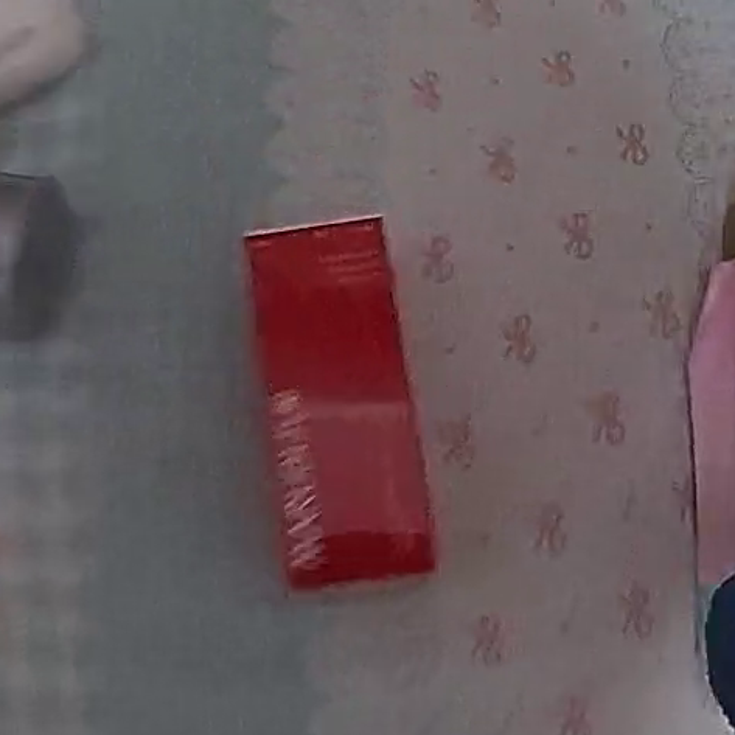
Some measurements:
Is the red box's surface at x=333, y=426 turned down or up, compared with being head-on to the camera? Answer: Up
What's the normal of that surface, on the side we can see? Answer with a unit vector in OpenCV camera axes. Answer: (0.01, -0.21, -0.98)
